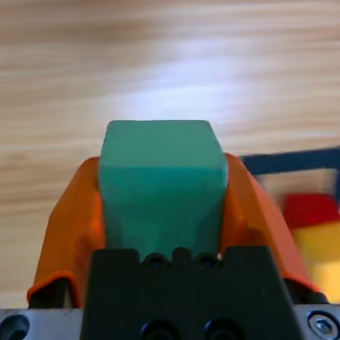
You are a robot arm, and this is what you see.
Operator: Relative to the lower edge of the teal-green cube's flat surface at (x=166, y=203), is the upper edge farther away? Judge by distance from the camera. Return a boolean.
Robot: False
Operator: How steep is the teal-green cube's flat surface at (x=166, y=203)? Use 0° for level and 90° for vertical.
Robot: 5°.
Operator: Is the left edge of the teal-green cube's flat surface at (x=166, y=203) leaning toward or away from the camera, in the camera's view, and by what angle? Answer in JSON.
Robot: {"direction": "toward", "degrees": 4}
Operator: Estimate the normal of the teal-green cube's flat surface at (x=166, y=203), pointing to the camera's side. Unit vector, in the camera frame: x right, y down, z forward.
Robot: [0.07, 0.42, -0.91]
